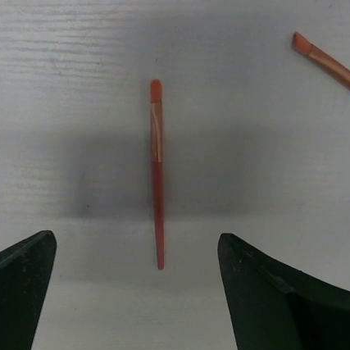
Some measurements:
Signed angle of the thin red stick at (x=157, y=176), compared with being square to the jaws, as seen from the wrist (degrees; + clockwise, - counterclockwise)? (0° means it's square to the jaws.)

-3

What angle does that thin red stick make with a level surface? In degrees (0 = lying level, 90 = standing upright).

0°.

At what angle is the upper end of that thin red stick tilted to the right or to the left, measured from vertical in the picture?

2° left.

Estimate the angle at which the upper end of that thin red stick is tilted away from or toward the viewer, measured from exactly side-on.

22° toward.

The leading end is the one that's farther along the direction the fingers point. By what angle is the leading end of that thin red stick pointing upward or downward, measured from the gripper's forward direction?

64° up.

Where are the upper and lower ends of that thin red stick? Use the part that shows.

(x=154, y=79) and (x=160, y=269)

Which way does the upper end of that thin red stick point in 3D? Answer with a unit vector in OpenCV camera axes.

(-0.01, -0.94, -0.34)

